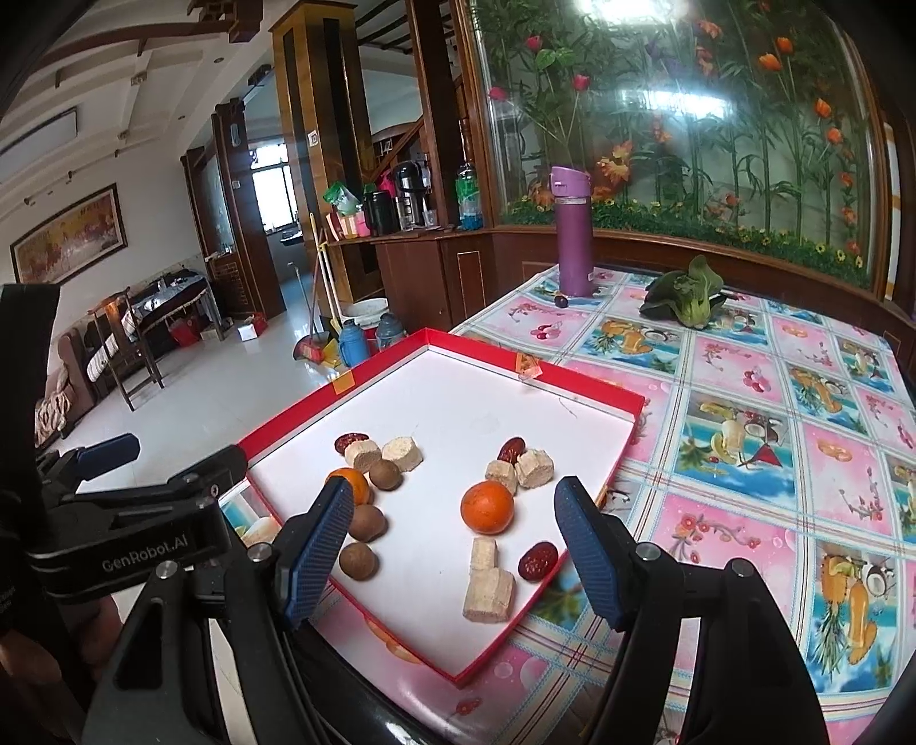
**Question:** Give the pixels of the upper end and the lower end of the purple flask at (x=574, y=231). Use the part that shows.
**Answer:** (x=572, y=166) and (x=574, y=296)

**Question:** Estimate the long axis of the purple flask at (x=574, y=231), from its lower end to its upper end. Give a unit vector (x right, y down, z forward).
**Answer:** x=-0.10, y=-0.85, z=-0.52

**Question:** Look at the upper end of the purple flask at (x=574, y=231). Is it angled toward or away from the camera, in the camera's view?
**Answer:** toward the camera

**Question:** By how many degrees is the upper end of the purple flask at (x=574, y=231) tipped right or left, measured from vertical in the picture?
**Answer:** left by 1°

